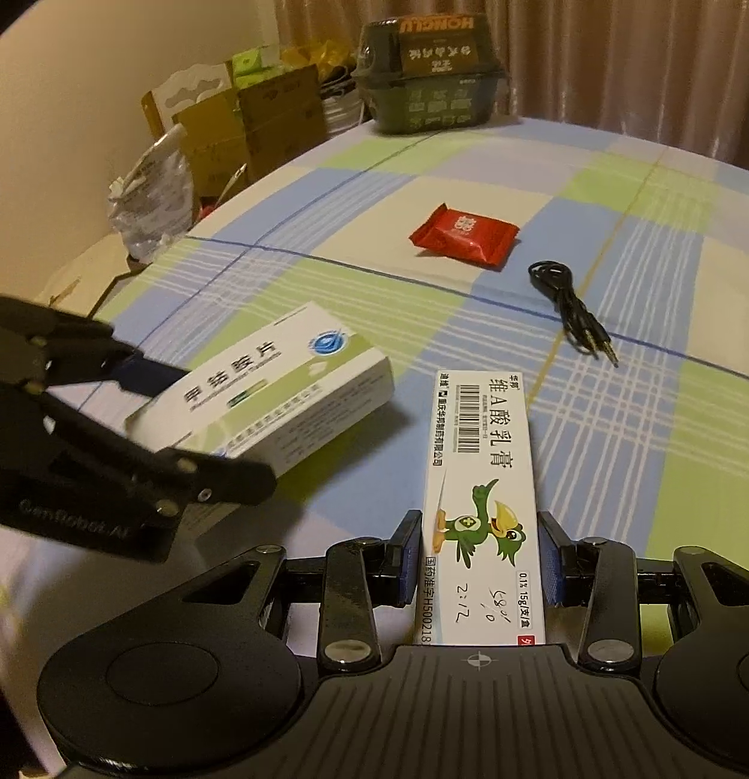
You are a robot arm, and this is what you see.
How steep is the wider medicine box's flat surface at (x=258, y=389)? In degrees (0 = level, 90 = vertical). 3°
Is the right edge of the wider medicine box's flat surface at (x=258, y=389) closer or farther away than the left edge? closer
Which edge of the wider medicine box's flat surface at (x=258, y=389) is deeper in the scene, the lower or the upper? upper
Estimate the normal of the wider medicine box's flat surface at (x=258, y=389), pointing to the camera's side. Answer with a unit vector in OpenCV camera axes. x=-0.17, y=-0.69, z=-0.70
